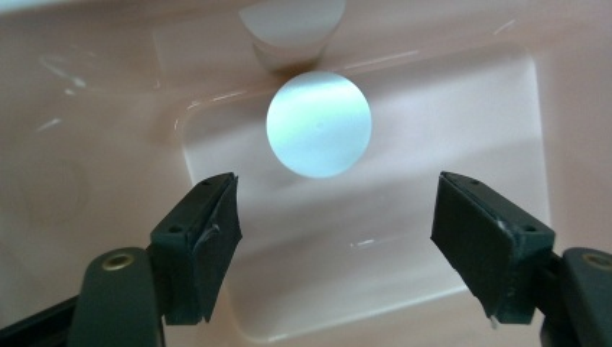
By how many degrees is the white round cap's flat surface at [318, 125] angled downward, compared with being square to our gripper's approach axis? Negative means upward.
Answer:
-5
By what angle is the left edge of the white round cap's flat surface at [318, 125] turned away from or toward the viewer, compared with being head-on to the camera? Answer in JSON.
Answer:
{"direction": "toward", "degrees": 5}
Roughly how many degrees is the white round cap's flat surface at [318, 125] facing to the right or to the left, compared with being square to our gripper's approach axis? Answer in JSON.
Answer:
{"direction": "right", "degrees": 3}
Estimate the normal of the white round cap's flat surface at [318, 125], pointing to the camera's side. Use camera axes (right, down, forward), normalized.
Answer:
(0.04, 0.21, -0.98)
